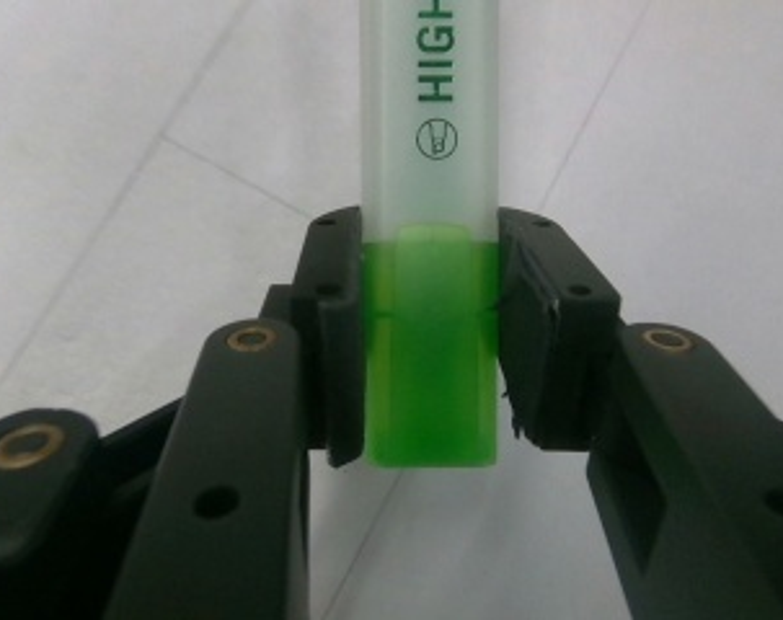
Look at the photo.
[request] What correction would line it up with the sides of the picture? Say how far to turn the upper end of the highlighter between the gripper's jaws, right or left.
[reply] 0 degrees.
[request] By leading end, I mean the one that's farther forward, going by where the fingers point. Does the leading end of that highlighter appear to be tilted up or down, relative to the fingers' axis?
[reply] Up.
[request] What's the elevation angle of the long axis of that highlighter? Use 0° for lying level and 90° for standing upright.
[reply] 7 degrees.
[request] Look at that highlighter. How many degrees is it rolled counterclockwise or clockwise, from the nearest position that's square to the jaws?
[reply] 1 degree clockwise.
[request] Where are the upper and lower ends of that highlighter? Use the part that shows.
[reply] (434,0) and (430,468)
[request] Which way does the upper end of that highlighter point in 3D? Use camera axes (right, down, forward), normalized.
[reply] [0.01, -1.00, 0.00]
